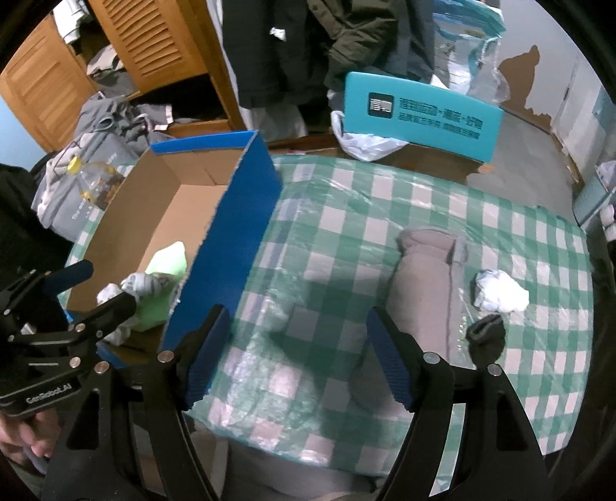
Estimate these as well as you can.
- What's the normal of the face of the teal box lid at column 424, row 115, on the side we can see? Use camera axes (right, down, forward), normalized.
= x=-0.26, y=0.71, z=-0.66
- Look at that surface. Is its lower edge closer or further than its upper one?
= further
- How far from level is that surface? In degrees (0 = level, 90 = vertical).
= 70°
